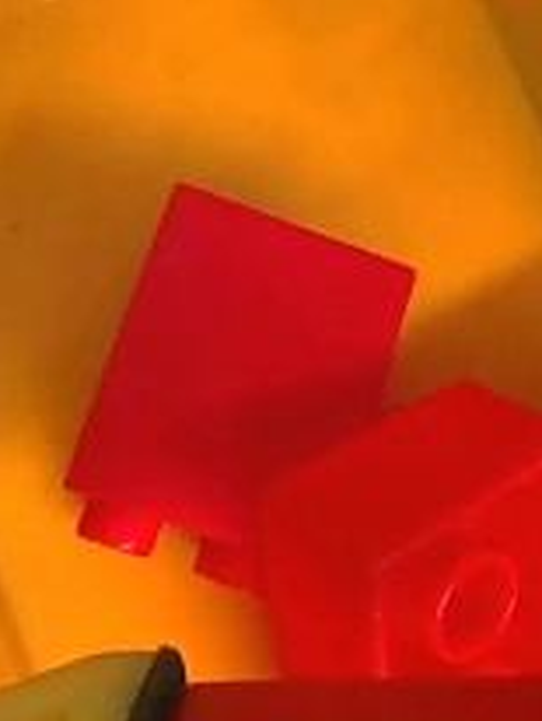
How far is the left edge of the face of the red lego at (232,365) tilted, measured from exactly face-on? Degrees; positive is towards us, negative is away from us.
7
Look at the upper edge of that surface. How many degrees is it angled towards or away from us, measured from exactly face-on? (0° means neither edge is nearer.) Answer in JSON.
{"direction": "away", "degrees": 6}
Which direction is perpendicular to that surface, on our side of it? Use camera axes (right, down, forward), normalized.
[0.15, -0.11, -0.98]
